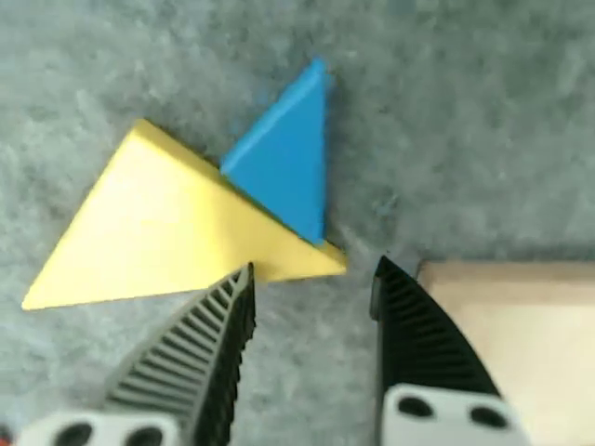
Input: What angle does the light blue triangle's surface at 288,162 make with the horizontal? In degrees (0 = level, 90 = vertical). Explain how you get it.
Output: Normal (right, down, forward): x=0.06, y=0.57, z=-0.82
Up: x=0.04, y=0.54, z=-0.84
Result: 2°
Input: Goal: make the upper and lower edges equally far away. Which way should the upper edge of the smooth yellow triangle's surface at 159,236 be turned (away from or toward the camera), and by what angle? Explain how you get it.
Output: Normal (right, down, forward): x=0.06, y=0.54, z=-0.84
Result: turn it away from the camera by 36°
